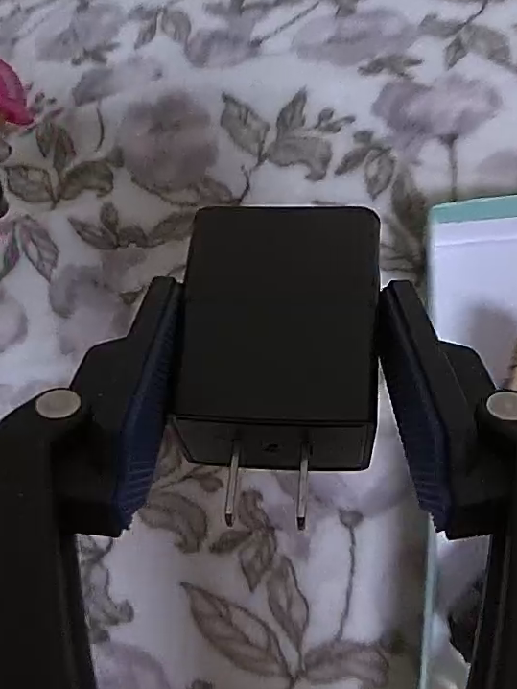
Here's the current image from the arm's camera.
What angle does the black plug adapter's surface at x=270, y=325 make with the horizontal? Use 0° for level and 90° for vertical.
14 degrees
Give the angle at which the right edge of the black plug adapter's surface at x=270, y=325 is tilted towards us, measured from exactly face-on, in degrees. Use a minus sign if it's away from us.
4
